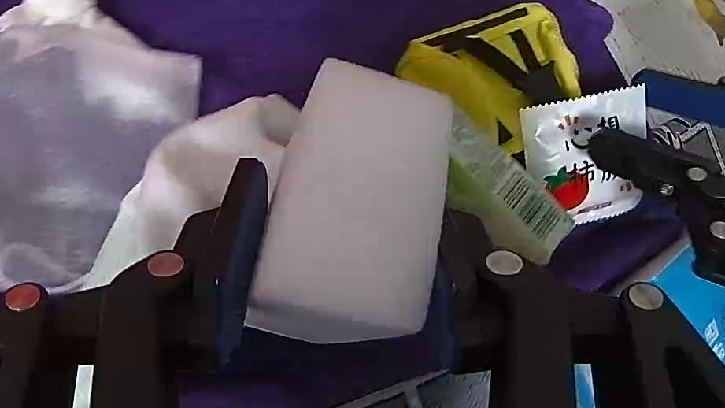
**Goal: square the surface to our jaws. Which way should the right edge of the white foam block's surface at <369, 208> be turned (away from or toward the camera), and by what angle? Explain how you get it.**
Normal (right, down, forward): x=0.17, y=-0.37, z=-0.91
Line between the fingertips: x=1.00, y=-0.01, z=0.08
Result: Turn it 6 degrees toward the camera.

